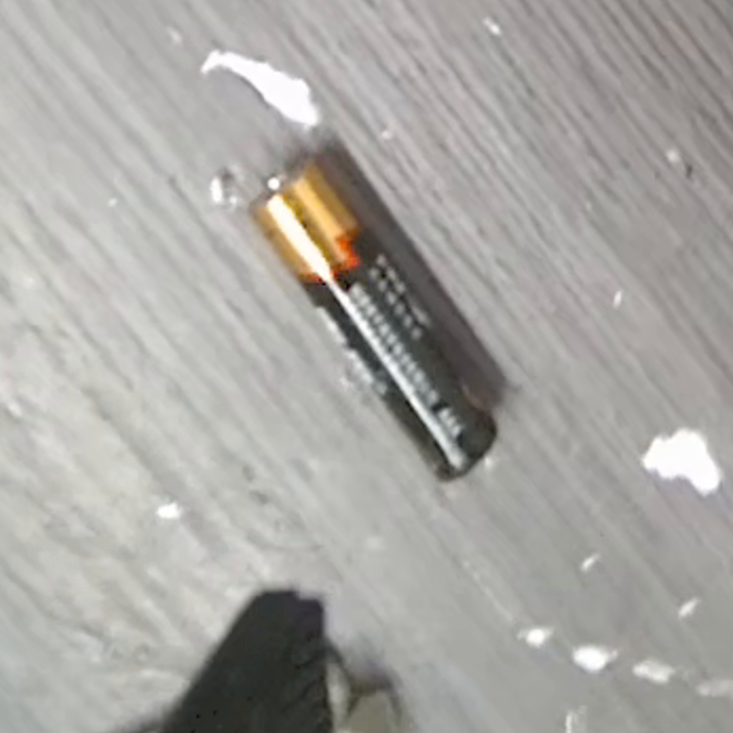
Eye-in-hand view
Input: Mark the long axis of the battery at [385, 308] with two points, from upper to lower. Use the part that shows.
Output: [291, 163] and [481, 457]
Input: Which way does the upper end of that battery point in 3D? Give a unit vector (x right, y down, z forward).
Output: x=-0.58, y=-0.79, z=-0.18
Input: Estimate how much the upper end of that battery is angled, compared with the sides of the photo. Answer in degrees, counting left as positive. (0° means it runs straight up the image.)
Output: 33
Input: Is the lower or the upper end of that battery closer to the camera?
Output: the upper end
